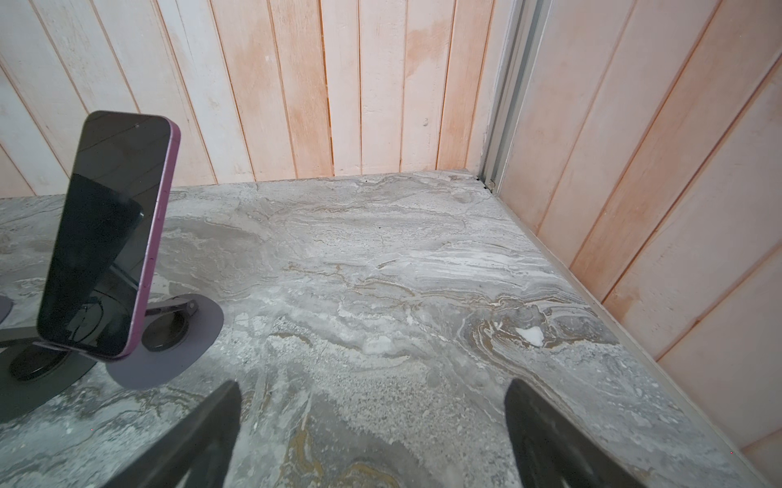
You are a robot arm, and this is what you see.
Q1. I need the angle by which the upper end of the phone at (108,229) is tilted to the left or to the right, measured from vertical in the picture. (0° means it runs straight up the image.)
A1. To the right by 12°.

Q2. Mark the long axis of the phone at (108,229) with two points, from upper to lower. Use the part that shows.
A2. (134,106) and (81,363)

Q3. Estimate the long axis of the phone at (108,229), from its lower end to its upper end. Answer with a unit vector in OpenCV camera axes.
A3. [0.12, -0.99, 0.09]

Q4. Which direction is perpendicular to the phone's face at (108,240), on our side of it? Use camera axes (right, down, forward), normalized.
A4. [-0.06, -0.09, -0.99]

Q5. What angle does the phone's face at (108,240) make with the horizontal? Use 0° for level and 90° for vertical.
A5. 47°.

